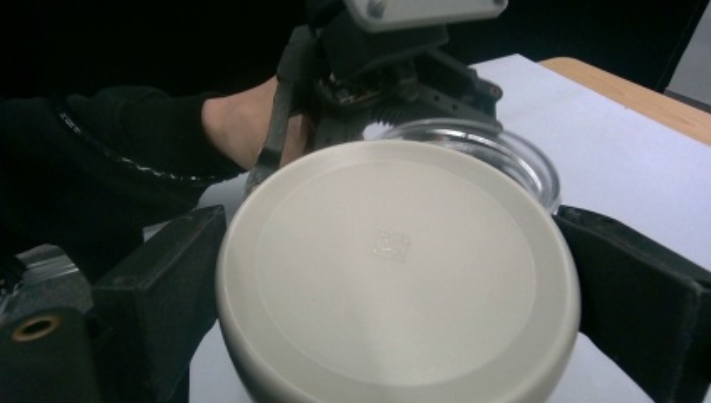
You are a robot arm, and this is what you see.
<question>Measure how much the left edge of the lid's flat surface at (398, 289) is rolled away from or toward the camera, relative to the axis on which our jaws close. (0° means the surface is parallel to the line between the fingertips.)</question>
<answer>1° away</answer>
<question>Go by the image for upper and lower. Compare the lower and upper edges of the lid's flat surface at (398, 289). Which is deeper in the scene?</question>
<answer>Upper</answer>
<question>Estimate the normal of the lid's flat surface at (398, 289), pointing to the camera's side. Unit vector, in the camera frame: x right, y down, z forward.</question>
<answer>[-0.01, -0.64, -0.77]</answer>
